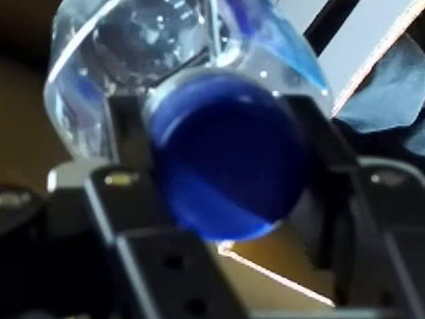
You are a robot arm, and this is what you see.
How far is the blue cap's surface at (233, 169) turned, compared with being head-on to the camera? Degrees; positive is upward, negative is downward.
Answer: -19
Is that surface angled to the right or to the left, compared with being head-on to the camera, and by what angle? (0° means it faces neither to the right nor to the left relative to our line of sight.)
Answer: To the right by 9°.
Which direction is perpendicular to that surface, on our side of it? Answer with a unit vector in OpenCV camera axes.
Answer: [0.12, 0.30, -0.94]
